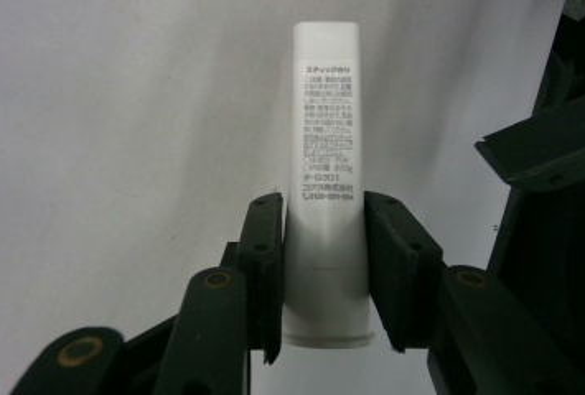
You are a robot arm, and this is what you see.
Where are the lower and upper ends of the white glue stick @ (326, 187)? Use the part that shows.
(321, 348) and (330, 22)
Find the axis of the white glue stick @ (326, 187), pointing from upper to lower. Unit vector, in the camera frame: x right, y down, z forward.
(-0.04, 0.99, -0.14)
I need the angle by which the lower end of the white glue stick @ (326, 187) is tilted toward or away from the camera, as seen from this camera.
12 deg toward the camera
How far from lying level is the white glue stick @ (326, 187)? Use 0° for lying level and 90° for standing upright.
7 deg
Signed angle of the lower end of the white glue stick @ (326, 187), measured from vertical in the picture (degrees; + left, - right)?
2
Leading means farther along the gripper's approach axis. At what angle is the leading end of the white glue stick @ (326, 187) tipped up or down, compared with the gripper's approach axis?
64 deg up
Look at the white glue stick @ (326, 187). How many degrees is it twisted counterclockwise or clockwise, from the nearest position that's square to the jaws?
3 deg clockwise
